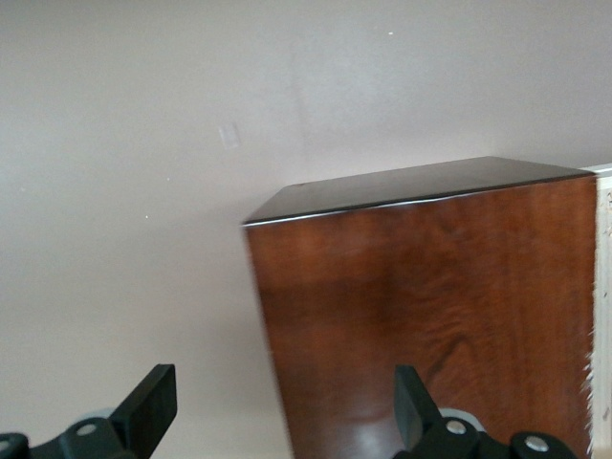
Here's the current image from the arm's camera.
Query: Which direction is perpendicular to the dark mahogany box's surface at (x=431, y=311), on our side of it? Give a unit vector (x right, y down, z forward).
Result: (-0.09, 0.24, -0.97)
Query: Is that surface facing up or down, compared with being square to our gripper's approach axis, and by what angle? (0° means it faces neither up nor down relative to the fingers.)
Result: 10° down
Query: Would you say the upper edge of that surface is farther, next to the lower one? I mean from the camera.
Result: nope
